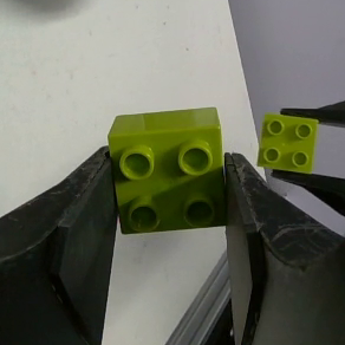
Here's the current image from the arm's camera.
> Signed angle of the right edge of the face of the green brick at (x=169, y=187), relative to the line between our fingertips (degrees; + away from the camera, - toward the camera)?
2
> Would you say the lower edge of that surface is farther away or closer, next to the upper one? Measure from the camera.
Farther away
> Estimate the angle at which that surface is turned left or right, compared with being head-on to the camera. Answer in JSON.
{"direction": "left", "degrees": 1}
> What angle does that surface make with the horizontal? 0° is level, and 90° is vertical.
62 degrees
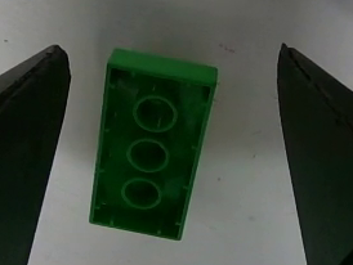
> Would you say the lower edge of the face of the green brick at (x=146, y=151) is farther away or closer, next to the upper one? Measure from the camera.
Farther away
